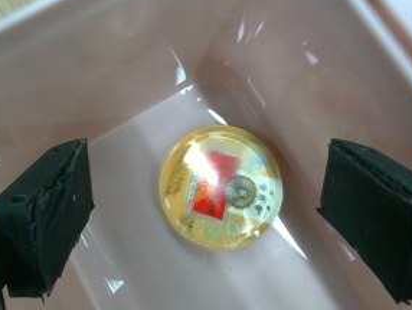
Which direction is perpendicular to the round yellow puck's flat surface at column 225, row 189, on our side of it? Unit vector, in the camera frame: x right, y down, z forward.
[0.05, -0.07, -1.00]
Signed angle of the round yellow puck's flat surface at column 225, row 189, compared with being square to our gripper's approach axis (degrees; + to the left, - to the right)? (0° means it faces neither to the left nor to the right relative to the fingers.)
3
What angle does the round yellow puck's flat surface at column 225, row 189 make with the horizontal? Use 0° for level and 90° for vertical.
2 degrees.
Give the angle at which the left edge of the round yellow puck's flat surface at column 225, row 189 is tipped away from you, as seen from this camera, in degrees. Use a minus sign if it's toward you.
-6
